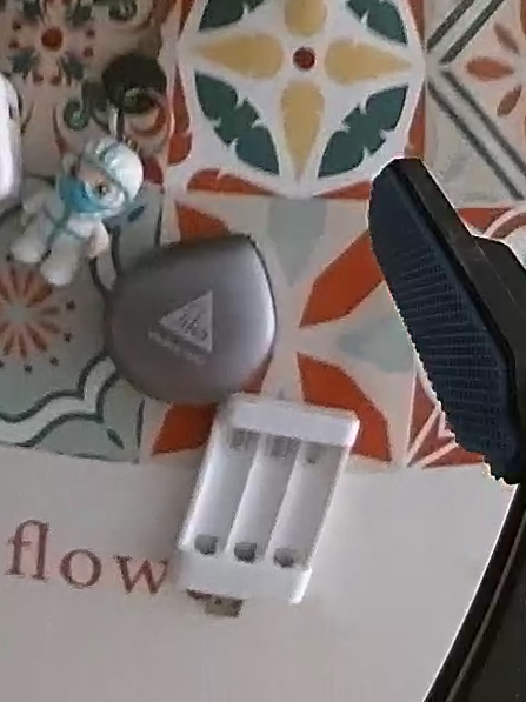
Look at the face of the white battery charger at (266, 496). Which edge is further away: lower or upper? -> Lower
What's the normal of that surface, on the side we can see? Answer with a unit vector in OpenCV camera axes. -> [-0.01, 0.20, -0.98]
